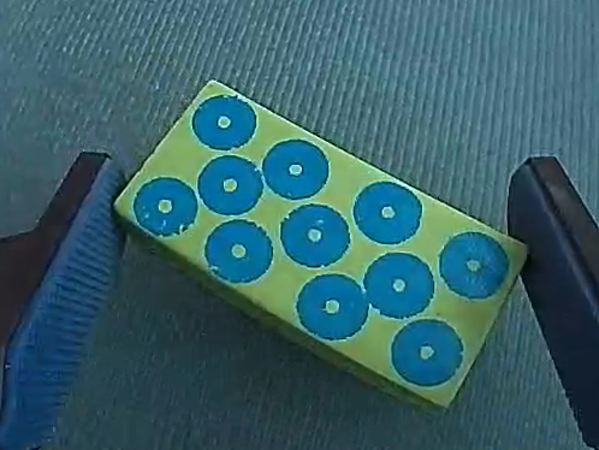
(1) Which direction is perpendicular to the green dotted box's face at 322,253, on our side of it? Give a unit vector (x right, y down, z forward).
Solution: (-0.04, -0.29, -0.95)
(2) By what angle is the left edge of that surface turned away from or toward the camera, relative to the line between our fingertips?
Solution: away by 1 deg
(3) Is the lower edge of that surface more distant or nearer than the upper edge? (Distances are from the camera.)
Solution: nearer
